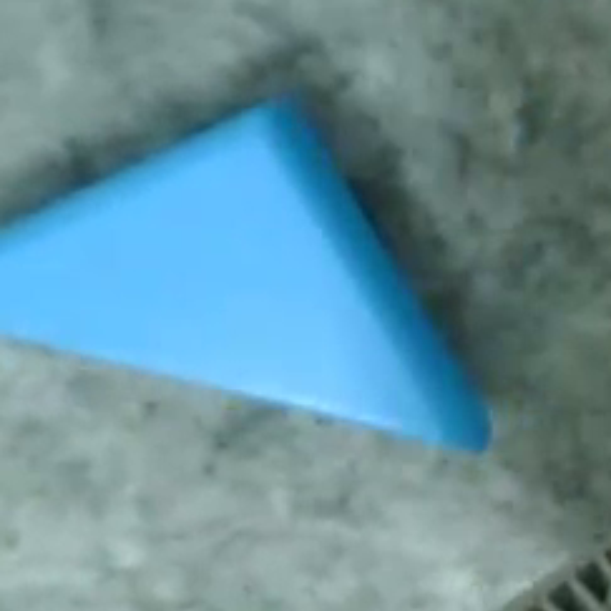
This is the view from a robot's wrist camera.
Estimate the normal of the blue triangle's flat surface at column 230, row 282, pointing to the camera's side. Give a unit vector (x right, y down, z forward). (-0.31, 0.38, -0.87)
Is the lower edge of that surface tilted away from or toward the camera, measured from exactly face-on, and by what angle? 23° away from the camera.
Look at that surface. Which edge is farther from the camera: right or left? The left edge.
